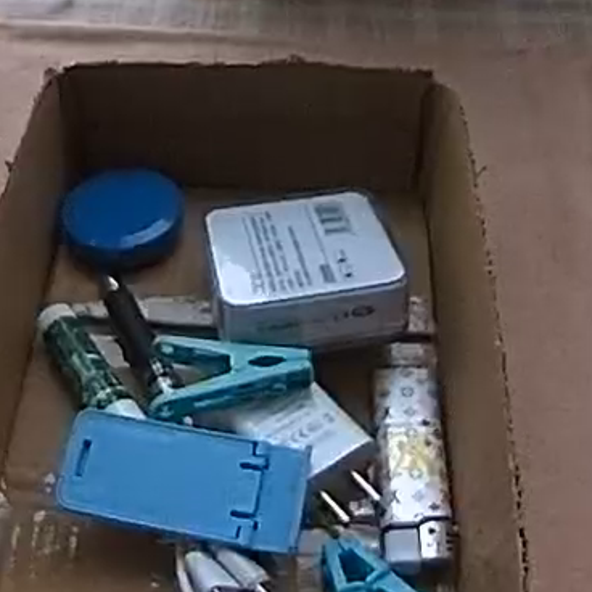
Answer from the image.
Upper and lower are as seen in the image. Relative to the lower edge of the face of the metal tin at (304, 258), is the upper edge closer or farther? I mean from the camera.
farther
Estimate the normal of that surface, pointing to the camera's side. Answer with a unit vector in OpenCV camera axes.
x=-0.04, y=-0.80, z=-0.60
